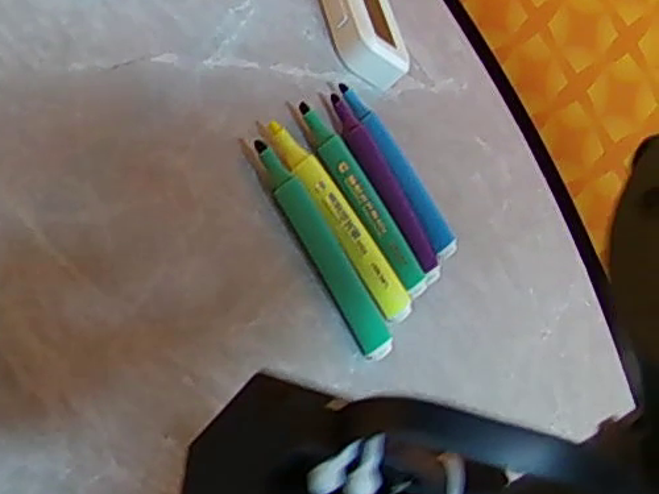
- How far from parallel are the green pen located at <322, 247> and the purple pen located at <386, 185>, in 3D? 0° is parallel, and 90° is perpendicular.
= 8°
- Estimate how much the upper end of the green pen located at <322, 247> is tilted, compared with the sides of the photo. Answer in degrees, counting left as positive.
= 31
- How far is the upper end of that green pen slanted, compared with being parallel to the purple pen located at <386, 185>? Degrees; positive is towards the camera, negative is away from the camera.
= 7
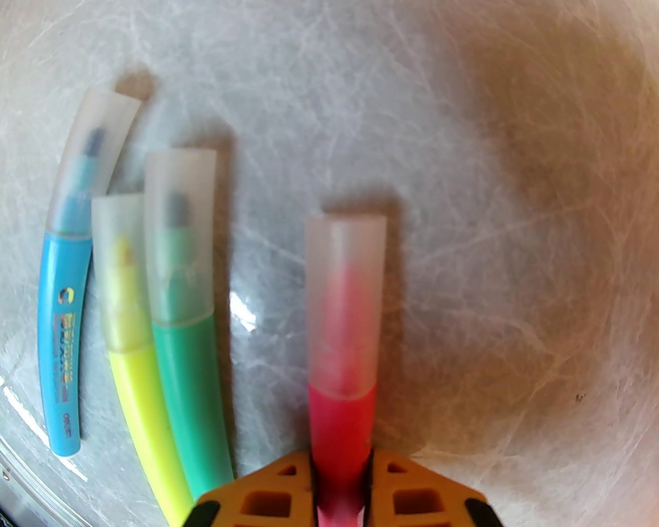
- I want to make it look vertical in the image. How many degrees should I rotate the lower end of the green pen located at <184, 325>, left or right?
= turn it 5° left
